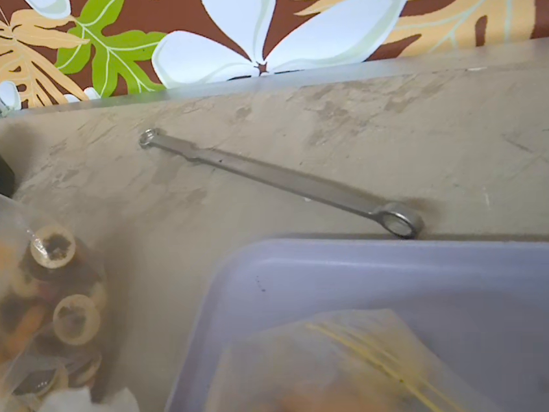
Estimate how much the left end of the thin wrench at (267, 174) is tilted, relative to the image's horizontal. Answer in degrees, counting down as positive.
-17
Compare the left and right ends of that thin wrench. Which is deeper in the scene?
the left end
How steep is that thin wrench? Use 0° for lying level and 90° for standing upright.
1 degree
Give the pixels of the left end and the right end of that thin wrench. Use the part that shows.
(140, 134) and (425, 224)
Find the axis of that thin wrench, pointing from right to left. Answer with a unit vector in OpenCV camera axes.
[-0.75, -0.30, 0.59]
